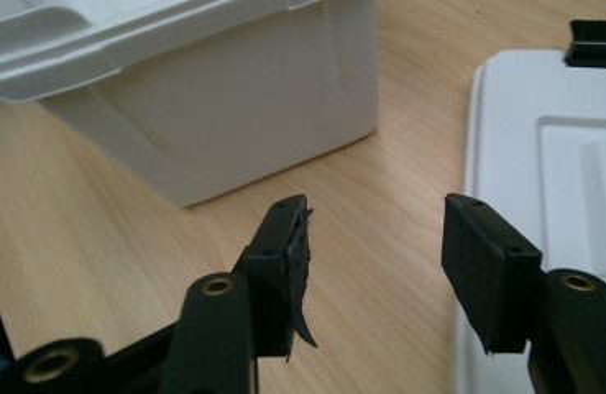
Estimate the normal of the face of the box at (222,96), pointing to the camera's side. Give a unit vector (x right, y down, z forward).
[0.32, 0.81, -0.49]
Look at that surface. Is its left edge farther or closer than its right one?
closer
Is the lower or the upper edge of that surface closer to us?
upper
